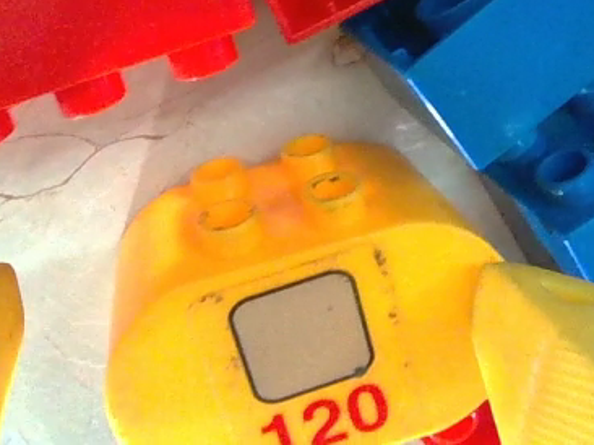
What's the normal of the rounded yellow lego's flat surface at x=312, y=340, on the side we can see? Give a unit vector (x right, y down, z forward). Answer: (0.20, 0.42, -0.89)
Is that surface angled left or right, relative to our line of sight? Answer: Right.
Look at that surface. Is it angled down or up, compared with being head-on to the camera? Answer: Down.
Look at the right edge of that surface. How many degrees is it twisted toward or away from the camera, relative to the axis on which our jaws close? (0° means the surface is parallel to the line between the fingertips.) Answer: 7° away.
